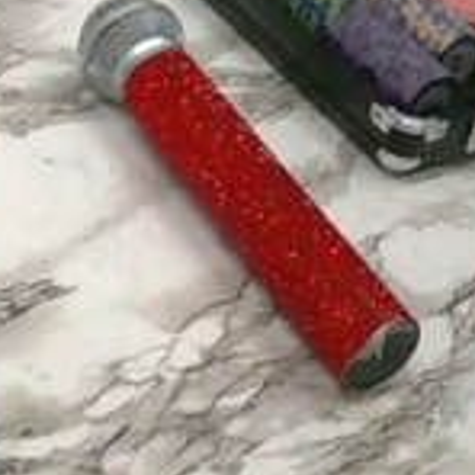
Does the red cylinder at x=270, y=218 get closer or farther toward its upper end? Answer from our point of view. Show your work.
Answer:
Ends: upper x=144, y=60; lower x=394, y=373
Axis, lower to upper (right, down, forward): (-0.50, -0.65, 0.57)
Result: farther
